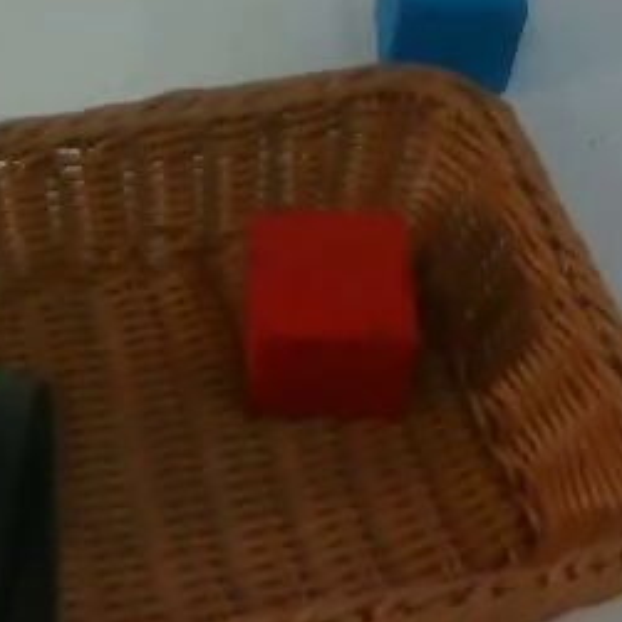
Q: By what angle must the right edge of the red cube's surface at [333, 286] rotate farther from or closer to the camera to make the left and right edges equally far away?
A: Turn it 5 deg closer to the camera.
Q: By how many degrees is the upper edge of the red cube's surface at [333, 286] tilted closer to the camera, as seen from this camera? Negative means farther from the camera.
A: -33
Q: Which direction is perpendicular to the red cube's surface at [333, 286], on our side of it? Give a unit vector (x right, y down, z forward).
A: (0.06, -0.54, -0.84)
